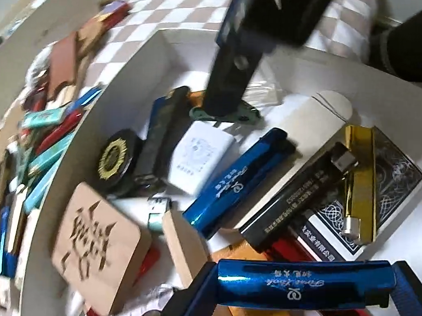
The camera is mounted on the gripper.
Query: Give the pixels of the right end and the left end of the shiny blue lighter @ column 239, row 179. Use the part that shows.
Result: column 288, row 135 and column 192, row 225
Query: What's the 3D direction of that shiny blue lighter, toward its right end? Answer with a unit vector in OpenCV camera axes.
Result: [0.74, -0.65, 0.18]
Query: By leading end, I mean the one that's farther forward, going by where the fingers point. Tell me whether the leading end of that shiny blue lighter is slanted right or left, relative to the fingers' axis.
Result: right
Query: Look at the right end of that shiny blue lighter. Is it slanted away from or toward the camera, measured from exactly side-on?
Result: away from the camera
